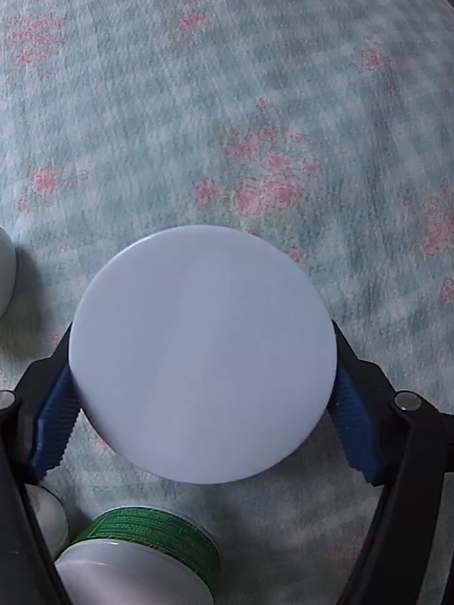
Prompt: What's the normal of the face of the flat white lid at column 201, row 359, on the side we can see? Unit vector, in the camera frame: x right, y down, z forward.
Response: (0.02, -0.04, -1.00)

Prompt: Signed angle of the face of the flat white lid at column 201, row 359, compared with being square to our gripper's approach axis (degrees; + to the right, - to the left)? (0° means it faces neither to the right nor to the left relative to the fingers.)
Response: -3

